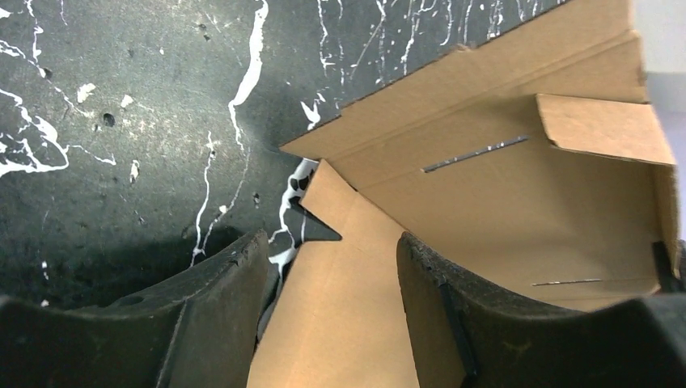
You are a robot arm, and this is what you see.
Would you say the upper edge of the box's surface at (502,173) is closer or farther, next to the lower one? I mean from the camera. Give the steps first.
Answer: Normal (right, down, forward): x=-0.14, y=0.87, z=-0.47
Result: Closer.
